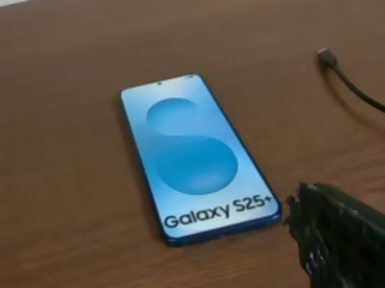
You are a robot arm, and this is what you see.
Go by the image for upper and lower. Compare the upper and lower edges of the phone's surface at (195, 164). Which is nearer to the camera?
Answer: The lower edge.
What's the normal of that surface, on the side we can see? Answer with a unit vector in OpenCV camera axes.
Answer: (-0.04, -0.72, -0.69)
